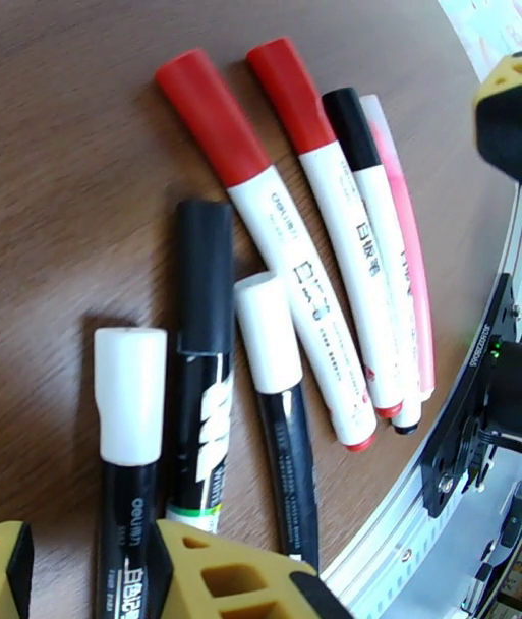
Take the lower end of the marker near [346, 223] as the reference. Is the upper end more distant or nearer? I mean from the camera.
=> Nearer.
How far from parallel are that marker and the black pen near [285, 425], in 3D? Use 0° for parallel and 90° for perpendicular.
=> 8 degrees.
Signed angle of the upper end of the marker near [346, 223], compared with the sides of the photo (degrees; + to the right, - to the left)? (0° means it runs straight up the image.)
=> -18
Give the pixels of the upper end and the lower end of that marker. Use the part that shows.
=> [265, 43] and [389, 417]
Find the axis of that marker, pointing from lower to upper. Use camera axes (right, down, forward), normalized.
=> [-0.33, -0.89, -0.32]
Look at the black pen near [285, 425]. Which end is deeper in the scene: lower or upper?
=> The lower end.
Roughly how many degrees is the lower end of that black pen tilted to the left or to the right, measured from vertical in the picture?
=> To the right by 8 degrees.
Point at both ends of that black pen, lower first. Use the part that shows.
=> [298, 573] and [254, 274]
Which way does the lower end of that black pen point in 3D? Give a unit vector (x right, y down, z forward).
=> [0.23, 0.94, 0.26]
